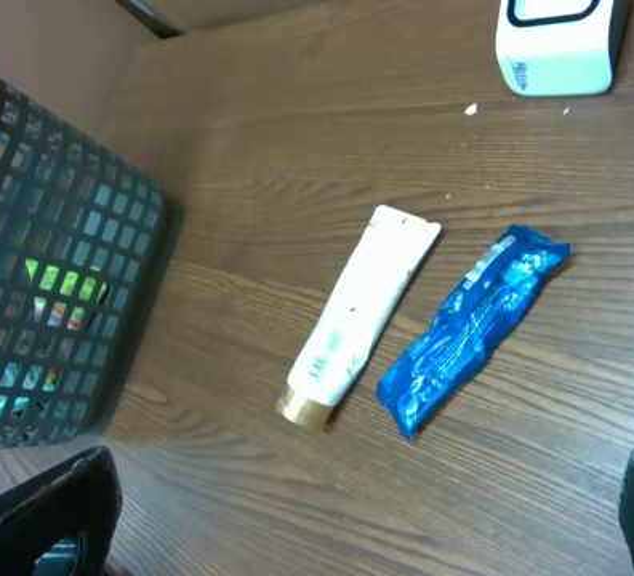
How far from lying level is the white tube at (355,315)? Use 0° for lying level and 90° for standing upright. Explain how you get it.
Ends: lower (299,425); upper (410,209)
Axis, upper to lower (right, down, forward): x=-0.47, y=0.87, z=-0.14
Up: x=-0.62, y=-0.29, z=-0.73
Result: 8°
